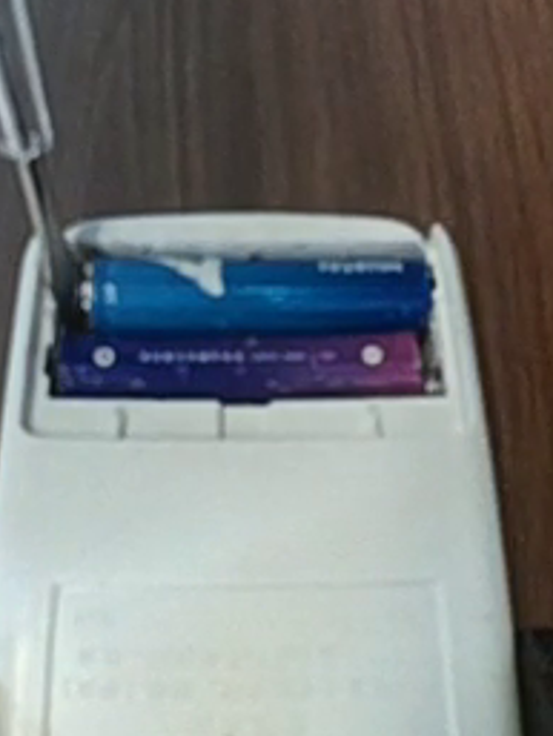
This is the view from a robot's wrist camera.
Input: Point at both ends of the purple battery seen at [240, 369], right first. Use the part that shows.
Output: [424, 364] and [55, 369]
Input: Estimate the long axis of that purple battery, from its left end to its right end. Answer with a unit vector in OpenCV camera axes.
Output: x=1.00, y=-0.02, z=0.06
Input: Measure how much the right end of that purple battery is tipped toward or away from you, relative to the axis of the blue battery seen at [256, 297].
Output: 0 degrees
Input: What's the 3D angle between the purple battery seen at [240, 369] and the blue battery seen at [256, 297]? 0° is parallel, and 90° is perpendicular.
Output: 1 degree
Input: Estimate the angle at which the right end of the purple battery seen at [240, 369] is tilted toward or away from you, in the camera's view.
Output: away from me by 2 degrees
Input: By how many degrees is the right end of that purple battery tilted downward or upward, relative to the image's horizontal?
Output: upward by 1 degree
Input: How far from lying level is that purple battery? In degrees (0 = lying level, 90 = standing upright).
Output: 48 degrees
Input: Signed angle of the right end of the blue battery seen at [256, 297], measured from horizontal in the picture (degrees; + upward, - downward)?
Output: 2
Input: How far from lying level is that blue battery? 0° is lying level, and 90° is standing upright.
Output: 48 degrees
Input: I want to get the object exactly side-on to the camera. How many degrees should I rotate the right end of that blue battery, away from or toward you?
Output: turn it toward me by 3 degrees
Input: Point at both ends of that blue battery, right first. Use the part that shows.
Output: [431, 290] and [81, 301]
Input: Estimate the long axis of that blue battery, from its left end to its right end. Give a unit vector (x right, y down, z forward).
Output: x=1.00, y=-0.04, z=0.07
